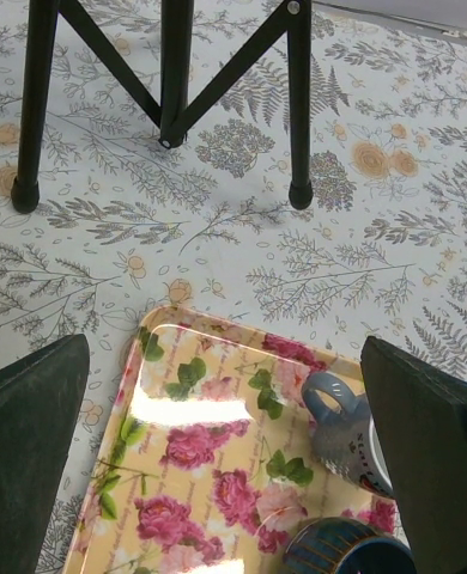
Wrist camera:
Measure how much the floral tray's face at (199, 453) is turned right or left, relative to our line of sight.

right by 14°

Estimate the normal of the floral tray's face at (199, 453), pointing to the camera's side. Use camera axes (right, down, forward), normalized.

[0.31, -0.32, -0.90]

